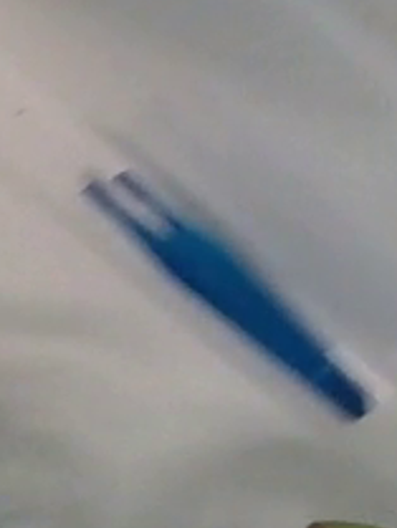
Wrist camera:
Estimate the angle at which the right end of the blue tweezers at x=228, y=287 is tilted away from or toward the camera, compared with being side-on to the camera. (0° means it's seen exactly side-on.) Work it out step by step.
Ends: right x=367, y=411; left x=98, y=170
Axis, left to right (right, down, forward): [0.73, 0.66, 0.18]
Result: Away by 13 degrees
